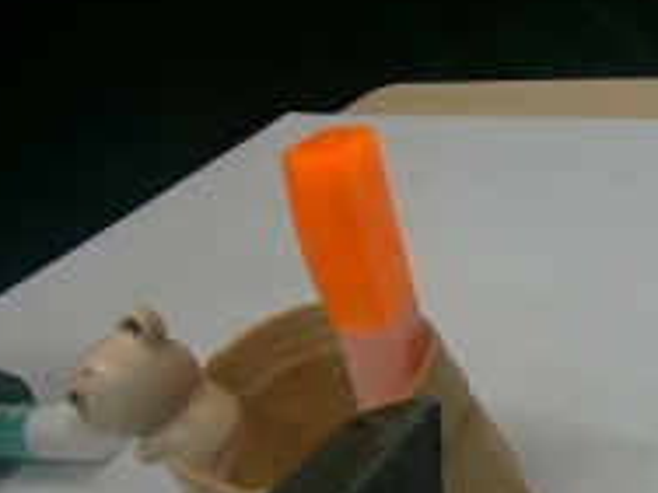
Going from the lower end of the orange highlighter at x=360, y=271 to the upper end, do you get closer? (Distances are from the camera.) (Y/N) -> Y
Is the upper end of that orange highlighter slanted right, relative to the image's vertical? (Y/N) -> N
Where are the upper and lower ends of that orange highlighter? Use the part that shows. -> x=318, y=130 and x=400, y=402
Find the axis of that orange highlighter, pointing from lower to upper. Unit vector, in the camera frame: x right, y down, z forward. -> (-0.25, -0.94, -0.24)
